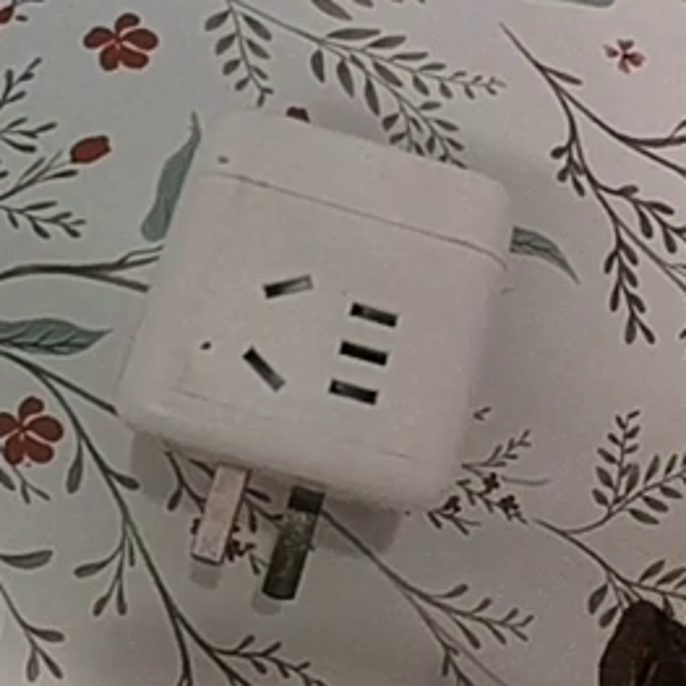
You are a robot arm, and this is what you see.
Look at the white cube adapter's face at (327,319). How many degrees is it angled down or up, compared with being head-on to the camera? 11° up
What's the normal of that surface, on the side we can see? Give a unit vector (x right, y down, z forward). (0.15, -0.17, -0.97)
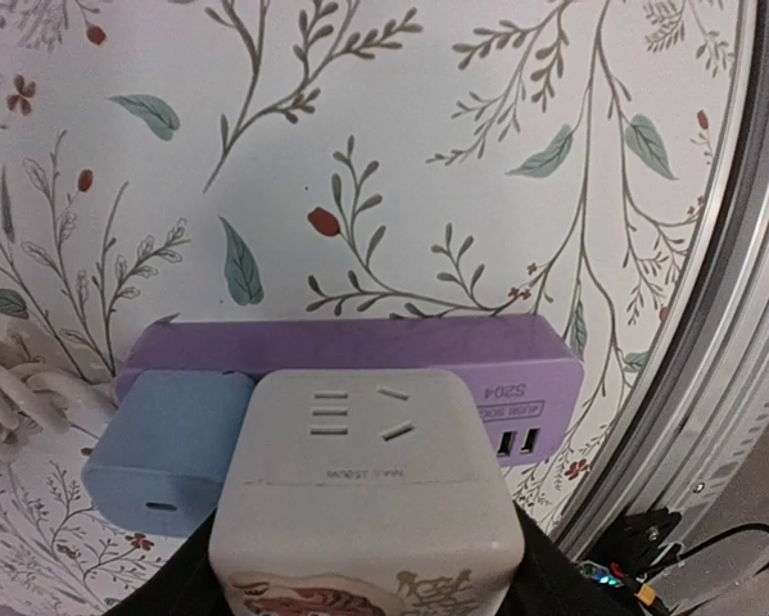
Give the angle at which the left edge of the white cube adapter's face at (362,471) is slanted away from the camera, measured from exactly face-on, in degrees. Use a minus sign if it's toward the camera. 0
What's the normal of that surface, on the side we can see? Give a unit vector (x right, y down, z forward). (0.02, -0.91, -0.41)
